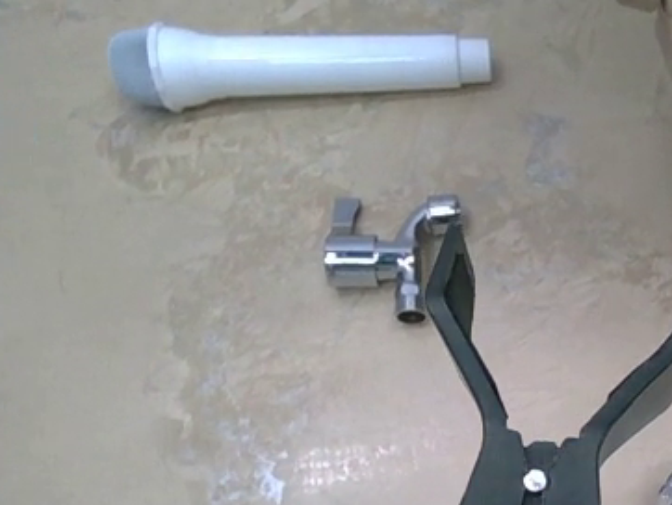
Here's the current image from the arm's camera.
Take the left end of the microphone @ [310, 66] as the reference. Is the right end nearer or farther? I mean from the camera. nearer
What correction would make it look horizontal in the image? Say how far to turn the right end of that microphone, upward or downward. turn it 1 degree down
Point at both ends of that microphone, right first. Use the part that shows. [490, 62] and [111, 71]
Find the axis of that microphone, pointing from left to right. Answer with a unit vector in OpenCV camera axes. x=0.98, y=-0.07, z=-0.17
